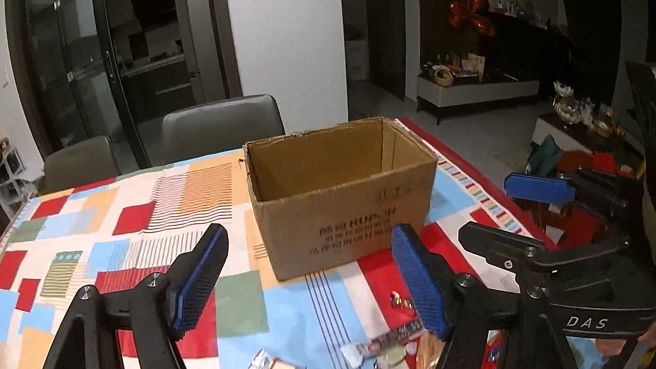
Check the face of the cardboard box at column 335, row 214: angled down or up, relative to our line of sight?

down

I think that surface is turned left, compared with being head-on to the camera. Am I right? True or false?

false

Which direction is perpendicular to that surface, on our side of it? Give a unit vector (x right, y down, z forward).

[0.31, 0.58, -0.76]

